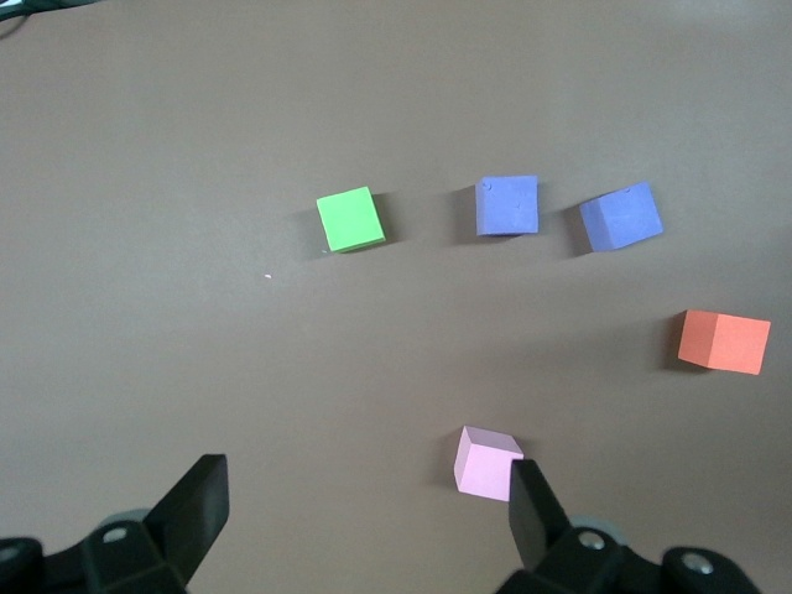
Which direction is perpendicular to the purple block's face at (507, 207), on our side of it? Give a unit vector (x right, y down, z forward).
(-0.01, 0.06, -1.00)

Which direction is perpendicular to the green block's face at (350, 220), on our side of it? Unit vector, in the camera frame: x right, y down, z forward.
(-0.01, 0.06, -1.00)

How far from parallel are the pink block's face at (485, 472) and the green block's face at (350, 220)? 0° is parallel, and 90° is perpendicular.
1 degree.

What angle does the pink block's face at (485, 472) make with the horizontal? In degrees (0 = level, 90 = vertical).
1 degree.

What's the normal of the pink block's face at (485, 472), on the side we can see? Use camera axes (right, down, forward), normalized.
(-0.01, 0.05, -1.00)

